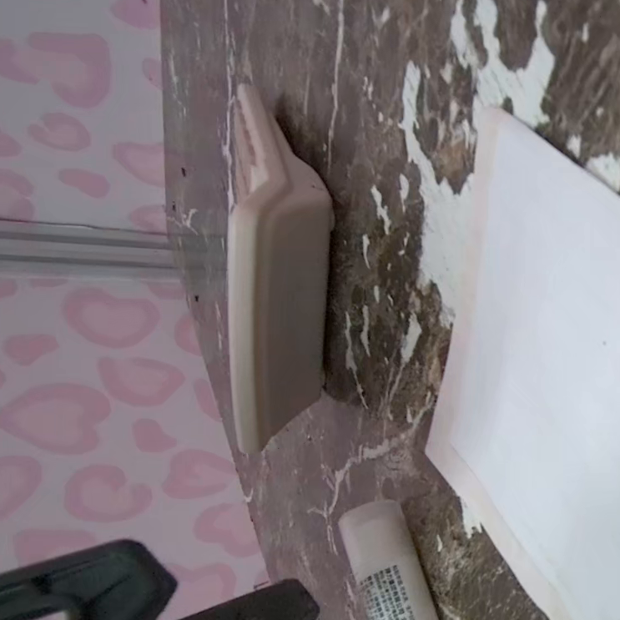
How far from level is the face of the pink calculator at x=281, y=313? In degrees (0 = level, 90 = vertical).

49°.

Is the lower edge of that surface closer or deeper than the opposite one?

Deeper.

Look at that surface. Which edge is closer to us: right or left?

Left.

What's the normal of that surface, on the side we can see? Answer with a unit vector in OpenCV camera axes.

x=0.82, y=0.34, z=-0.46

